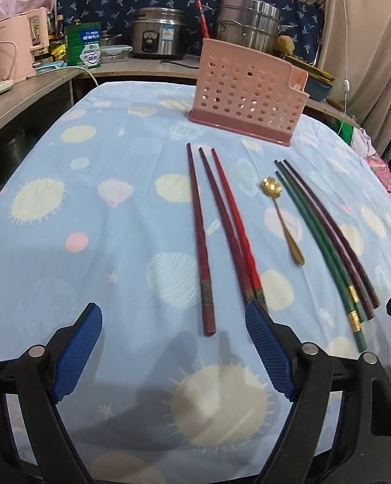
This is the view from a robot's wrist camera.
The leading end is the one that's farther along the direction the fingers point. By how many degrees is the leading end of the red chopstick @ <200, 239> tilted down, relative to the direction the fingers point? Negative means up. -38
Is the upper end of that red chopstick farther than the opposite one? Yep
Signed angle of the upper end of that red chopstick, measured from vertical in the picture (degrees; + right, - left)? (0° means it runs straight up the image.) -7
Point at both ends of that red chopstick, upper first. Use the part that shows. <187, 143> and <210, 336>
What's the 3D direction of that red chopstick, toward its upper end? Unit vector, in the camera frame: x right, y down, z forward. (-0.08, -0.80, 0.60)
